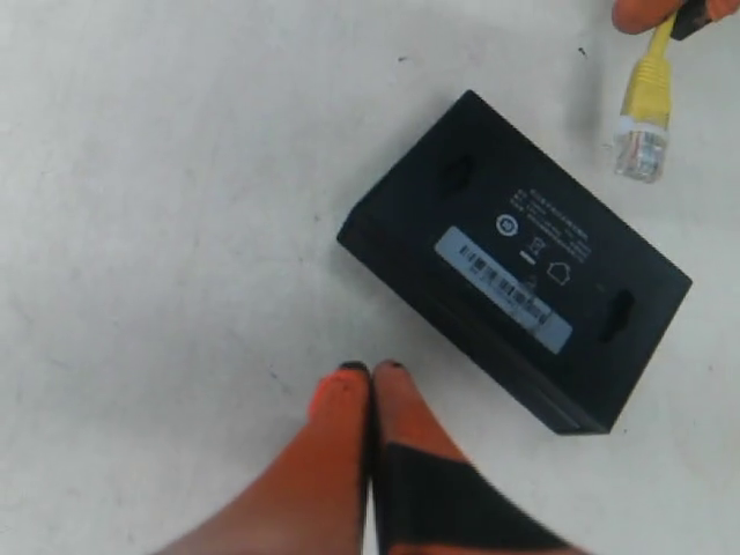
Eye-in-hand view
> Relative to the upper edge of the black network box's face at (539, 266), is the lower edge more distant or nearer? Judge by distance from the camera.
nearer
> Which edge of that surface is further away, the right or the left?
the right edge
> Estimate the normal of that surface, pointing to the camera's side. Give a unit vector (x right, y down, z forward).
(0.24, -0.25, -0.94)
